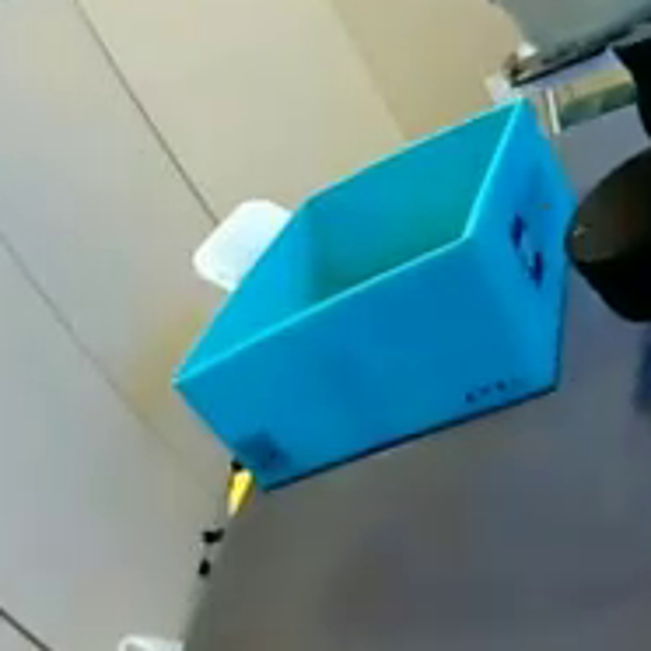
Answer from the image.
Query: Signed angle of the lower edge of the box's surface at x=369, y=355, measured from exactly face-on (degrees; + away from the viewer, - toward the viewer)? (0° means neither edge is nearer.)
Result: 38
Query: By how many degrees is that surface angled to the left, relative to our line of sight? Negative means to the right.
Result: 15
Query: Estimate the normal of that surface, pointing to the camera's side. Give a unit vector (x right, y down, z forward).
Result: [-0.26, 0.57, -0.78]
